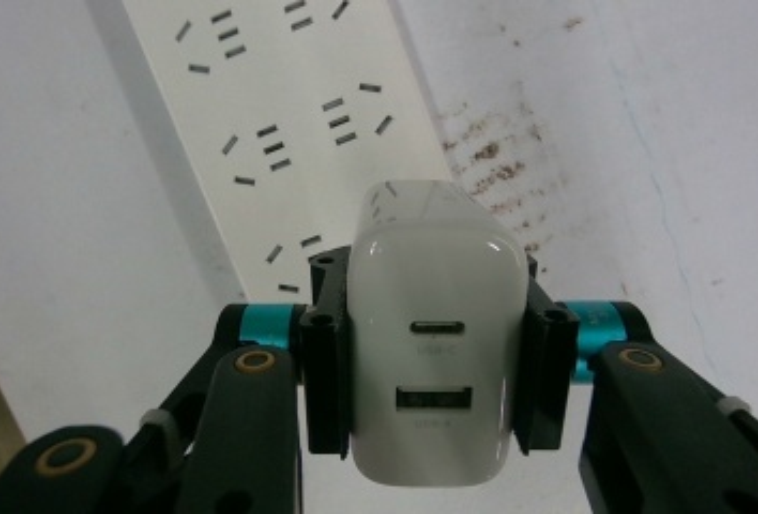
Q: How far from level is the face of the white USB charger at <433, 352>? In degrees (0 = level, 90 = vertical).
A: 8 degrees
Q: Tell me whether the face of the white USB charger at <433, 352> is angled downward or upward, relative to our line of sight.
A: down
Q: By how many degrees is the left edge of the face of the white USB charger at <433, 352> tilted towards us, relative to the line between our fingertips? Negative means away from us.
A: -1
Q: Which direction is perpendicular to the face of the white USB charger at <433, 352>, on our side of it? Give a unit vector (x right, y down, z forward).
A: (0.01, 0.26, -0.97)
